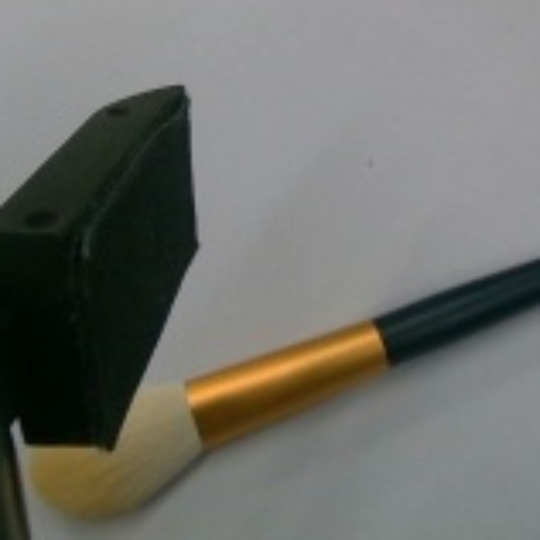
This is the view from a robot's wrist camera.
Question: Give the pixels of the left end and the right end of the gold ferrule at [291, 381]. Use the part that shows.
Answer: [194, 419] and [383, 344]

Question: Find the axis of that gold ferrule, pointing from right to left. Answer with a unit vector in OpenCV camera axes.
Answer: (-0.94, 0.32, -0.08)

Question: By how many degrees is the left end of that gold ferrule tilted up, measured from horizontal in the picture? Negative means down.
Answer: -22

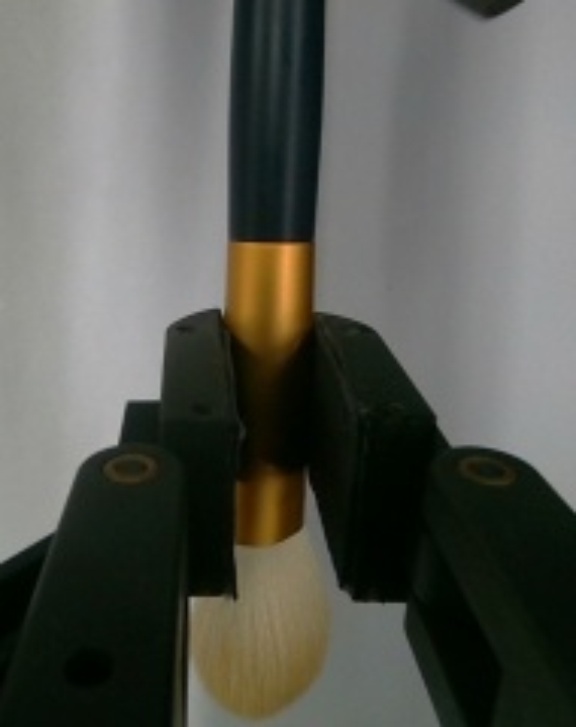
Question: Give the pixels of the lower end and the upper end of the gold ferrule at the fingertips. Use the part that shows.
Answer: [274, 544] and [269, 243]

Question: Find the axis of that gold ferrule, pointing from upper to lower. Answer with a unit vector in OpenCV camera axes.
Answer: (0.01, 0.97, 0.26)

